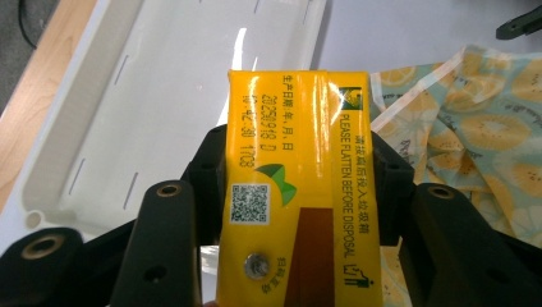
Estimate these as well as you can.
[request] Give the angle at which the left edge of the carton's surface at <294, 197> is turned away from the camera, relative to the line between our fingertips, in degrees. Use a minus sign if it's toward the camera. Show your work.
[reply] Normal (right, down, forward): x=0.00, y=-0.27, z=-0.96
Line between the fingertips: x=1.00, y=0.00, z=0.00
Result: 0
